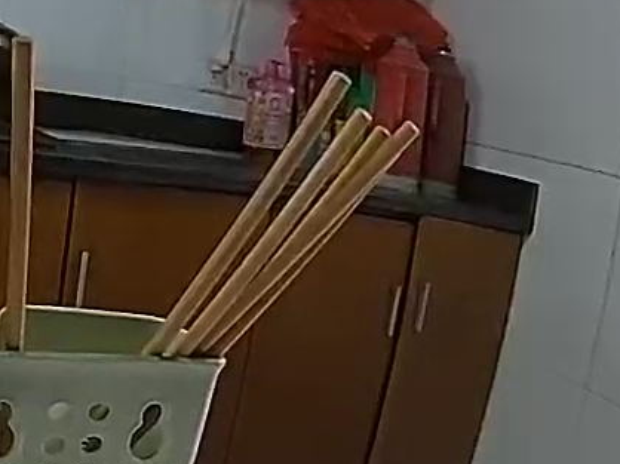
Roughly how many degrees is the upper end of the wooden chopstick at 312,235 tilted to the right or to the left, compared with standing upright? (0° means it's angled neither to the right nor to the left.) to the right by 30 degrees
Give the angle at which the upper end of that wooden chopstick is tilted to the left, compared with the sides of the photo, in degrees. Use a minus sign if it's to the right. -40
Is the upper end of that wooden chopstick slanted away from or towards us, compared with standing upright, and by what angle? towards us by 5 degrees
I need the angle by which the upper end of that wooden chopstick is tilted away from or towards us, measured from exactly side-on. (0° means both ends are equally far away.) towards us by 9 degrees
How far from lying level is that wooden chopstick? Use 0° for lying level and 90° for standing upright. 60 degrees
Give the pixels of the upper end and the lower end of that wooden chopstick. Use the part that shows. 407,117 and 212,351
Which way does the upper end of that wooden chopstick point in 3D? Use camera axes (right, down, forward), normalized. [0.66, -0.74, -0.16]
